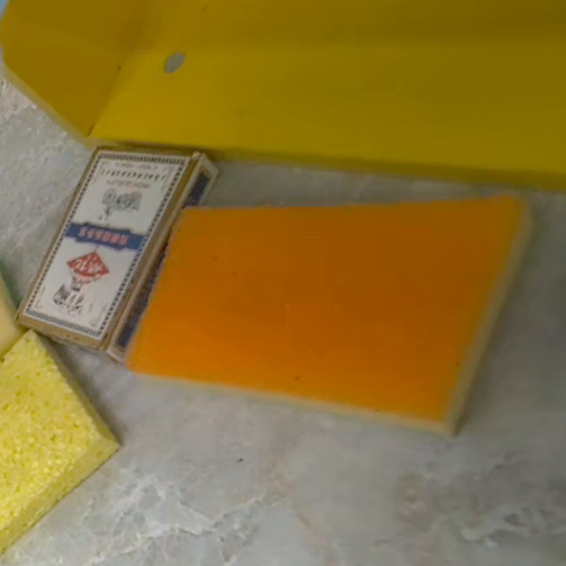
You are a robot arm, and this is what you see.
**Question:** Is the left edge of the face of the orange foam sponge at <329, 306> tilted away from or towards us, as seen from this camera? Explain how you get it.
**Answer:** Normal (right, down, forward): x=-0.38, y=-0.39, z=-0.84
Result: Away

